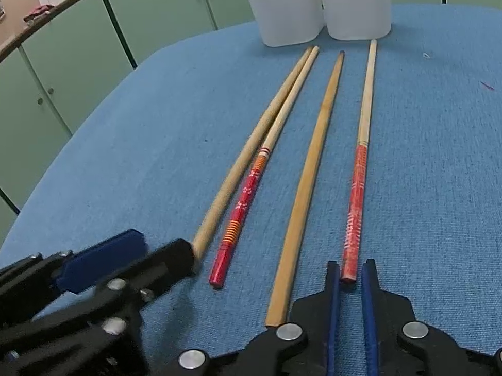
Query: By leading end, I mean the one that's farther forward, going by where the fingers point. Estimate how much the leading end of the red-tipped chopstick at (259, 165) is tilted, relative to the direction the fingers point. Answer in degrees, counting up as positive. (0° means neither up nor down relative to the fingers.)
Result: 34
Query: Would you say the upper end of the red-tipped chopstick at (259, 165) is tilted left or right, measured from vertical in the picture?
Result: right
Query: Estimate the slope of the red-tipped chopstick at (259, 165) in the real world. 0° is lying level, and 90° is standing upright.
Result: 0°
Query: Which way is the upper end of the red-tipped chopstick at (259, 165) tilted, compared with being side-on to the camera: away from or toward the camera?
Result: away
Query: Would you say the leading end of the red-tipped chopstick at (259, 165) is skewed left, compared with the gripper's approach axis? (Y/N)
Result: N
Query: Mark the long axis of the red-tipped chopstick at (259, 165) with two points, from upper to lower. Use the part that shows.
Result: (317, 47) and (211, 287)
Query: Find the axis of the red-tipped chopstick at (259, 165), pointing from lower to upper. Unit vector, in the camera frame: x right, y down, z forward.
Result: (0.32, -0.75, 0.58)
